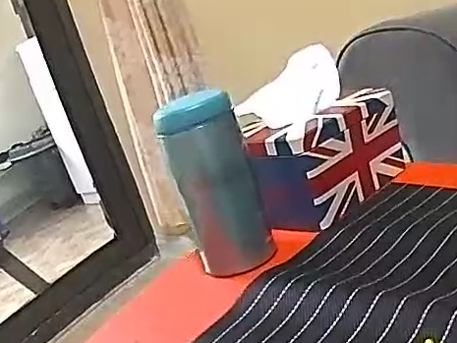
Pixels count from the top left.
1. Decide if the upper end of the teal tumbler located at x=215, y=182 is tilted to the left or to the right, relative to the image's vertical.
Left
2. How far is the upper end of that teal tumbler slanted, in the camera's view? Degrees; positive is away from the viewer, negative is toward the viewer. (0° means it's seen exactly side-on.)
-17
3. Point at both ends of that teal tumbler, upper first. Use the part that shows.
x=184, y=94 and x=246, y=271
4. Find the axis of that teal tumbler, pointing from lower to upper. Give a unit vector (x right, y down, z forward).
[-0.31, -0.91, -0.28]
